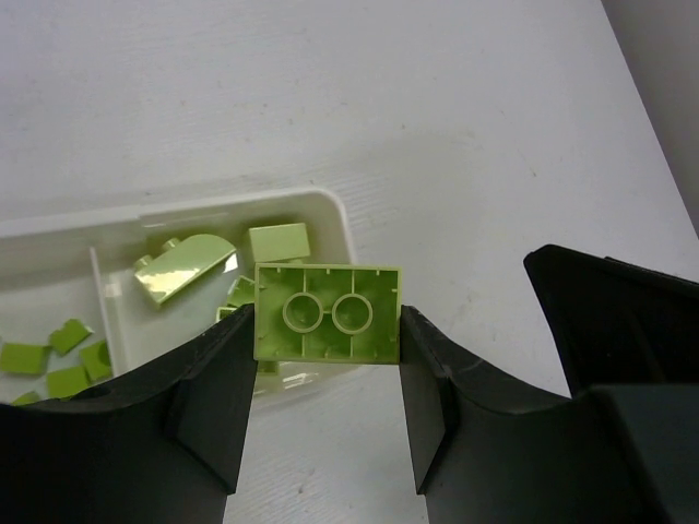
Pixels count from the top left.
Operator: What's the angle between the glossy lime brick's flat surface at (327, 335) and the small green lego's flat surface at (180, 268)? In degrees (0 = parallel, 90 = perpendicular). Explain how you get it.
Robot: Normal (right, down, forward): x=0.06, y=-0.05, z=-1.00
Other normal: x=0.39, y=-0.20, z=-0.90
Result: 21 deg
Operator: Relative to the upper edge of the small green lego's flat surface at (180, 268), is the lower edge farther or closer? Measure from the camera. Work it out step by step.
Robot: Normal (right, down, forward): x=0.39, y=-0.20, z=-0.90
Result: closer
